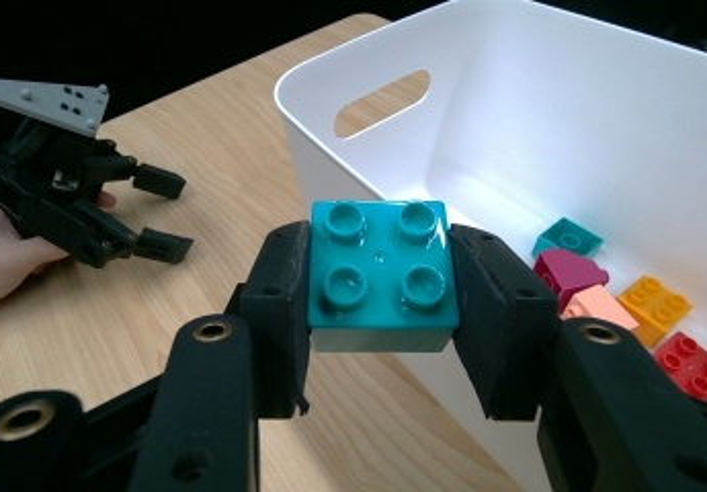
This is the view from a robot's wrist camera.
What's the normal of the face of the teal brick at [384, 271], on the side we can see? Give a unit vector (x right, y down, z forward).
x=0.00, y=-0.50, z=-0.86
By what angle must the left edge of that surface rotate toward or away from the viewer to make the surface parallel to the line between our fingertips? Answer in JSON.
{"turn": "toward", "degrees": 2}
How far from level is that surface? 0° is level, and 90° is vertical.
11°
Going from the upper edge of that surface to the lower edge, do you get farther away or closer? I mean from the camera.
Closer
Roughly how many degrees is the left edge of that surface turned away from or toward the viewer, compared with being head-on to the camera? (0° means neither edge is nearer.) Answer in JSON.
{"direction": "toward", "degrees": 4}
